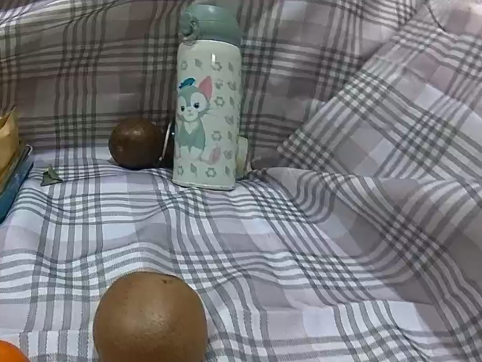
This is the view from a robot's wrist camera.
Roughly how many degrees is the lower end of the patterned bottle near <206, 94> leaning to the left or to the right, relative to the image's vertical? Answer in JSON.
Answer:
{"direction": "left", "degrees": 3}
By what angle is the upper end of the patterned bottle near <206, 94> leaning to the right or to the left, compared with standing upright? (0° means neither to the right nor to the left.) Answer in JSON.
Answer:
{"direction": "left", "degrees": 2}
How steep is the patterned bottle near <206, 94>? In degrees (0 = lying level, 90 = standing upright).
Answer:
74°.
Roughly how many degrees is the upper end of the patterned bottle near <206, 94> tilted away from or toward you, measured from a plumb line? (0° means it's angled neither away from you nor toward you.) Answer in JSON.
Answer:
{"direction": "away", "degrees": 16}
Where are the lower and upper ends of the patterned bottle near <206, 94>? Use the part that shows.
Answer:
<200, 187> and <209, 4>
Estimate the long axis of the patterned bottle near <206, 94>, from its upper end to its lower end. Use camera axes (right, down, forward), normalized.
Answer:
(-0.12, 0.99, 0.08)
